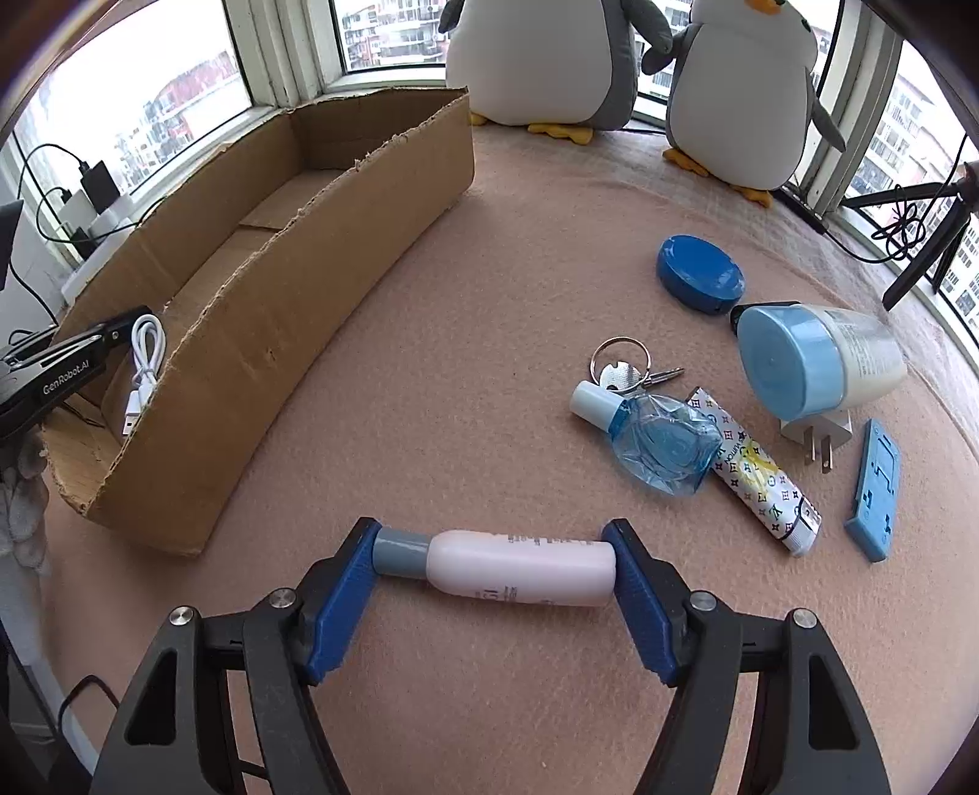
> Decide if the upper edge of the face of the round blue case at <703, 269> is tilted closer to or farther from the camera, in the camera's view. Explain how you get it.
Normal (right, down, forward): x=-0.02, y=-0.46, z=-0.89
Result: farther
